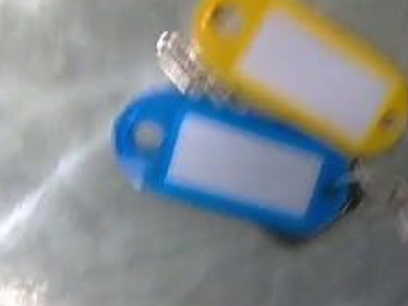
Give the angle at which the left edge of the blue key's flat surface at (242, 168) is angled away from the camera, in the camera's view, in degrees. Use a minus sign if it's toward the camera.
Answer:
-4
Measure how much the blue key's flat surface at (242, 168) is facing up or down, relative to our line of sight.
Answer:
down by 11 degrees
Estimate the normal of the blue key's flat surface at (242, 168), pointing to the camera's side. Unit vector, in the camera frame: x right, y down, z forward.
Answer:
x=0.02, y=0.16, z=-0.99
